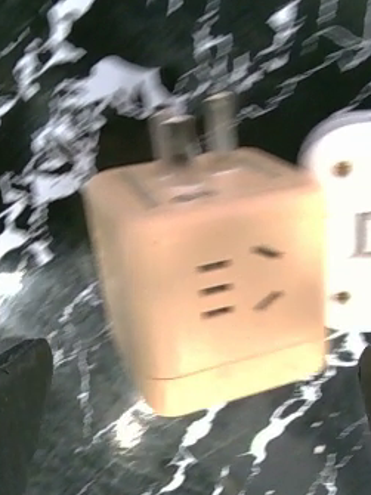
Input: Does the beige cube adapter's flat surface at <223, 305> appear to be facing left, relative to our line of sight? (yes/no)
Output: no
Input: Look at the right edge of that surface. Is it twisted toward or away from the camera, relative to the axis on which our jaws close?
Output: away
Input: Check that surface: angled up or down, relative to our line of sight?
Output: down
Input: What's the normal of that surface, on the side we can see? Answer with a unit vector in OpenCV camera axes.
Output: x=0.27, y=0.32, z=-0.91
